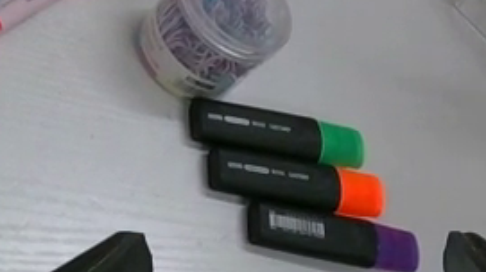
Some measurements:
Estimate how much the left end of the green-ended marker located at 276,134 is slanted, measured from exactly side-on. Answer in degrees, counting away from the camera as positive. -31
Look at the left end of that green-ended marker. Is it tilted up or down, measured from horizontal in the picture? Up
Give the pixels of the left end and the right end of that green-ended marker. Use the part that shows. 185,117 and 366,151
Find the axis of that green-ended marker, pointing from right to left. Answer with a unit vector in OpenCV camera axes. x=-0.87, y=-0.16, z=-0.46
